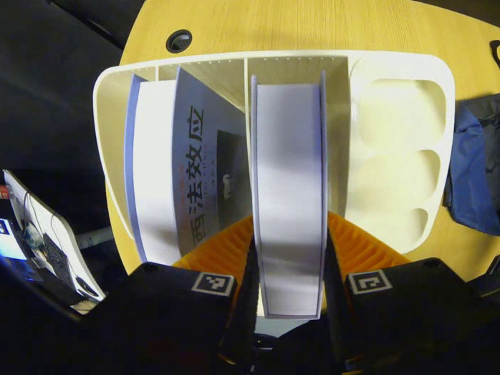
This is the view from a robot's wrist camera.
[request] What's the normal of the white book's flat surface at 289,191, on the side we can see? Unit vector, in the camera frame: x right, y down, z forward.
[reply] [-0.17, 0.19, -0.97]
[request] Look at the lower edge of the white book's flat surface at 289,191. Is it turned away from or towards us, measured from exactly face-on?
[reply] Away
